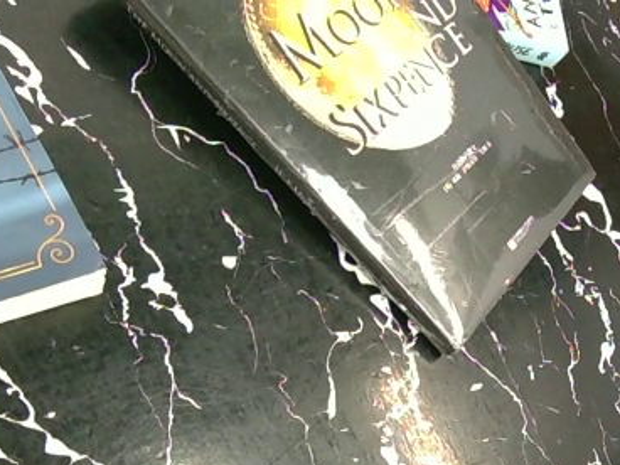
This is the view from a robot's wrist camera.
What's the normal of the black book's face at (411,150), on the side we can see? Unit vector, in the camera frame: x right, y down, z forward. x=0.36, y=-0.29, z=-0.89
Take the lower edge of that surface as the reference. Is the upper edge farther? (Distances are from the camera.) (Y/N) Y
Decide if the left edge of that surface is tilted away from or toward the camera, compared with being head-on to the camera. toward
